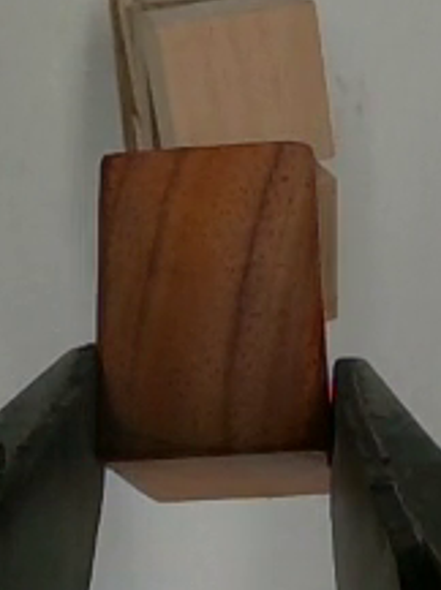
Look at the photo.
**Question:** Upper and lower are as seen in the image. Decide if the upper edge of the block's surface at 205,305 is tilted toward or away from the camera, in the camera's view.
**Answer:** away from the camera

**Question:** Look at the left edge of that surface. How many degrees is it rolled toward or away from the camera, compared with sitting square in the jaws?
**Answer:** 2 deg away from the camera

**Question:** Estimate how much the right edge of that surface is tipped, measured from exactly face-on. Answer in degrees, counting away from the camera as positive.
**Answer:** -5

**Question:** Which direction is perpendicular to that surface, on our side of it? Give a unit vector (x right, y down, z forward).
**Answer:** x=-0.08, y=-0.28, z=-0.96

